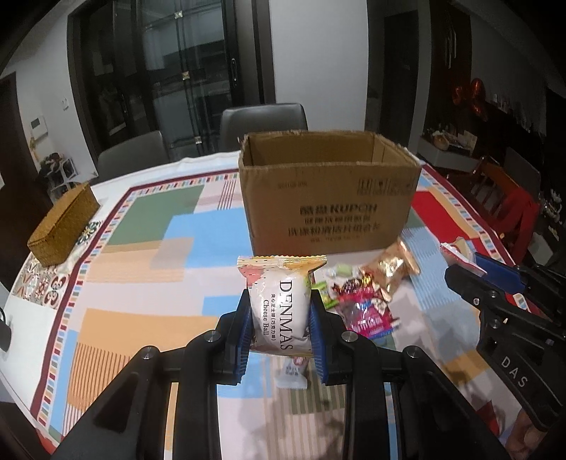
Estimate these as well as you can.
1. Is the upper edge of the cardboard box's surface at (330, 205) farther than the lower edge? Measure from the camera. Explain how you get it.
Normal (right, down, forward): x=0.06, y=0.66, z=-0.75
Result: no
